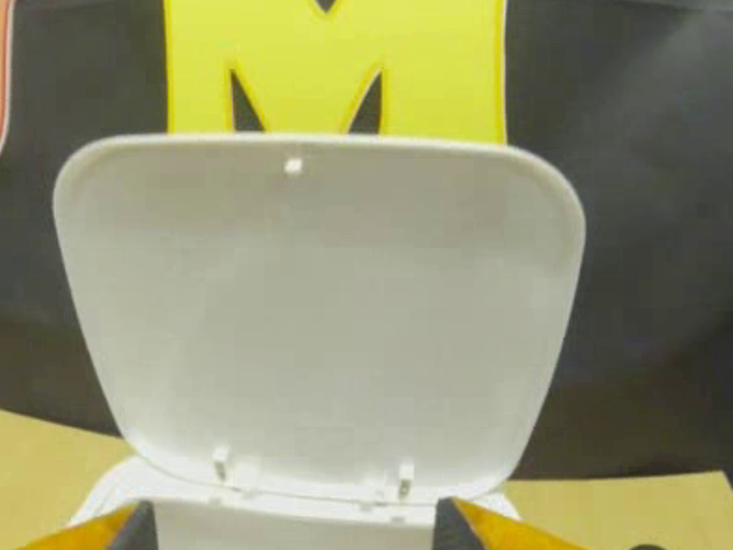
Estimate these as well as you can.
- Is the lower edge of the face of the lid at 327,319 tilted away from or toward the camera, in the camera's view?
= Away from the camera.
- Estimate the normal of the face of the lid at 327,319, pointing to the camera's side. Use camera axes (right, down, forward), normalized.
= x=-0.03, y=0.52, z=-0.85
